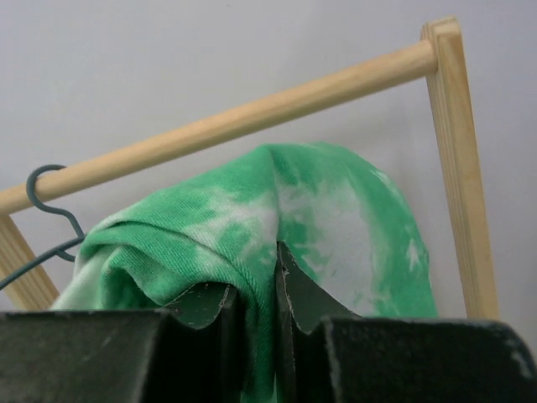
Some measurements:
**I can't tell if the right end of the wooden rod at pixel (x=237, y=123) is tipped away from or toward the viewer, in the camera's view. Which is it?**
Toward.

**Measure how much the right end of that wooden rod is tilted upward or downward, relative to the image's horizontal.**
19 deg up.

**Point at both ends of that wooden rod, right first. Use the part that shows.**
(x=436, y=57) and (x=36, y=193)

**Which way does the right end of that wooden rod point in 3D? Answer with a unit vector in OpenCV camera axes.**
(0.94, -0.26, -0.23)

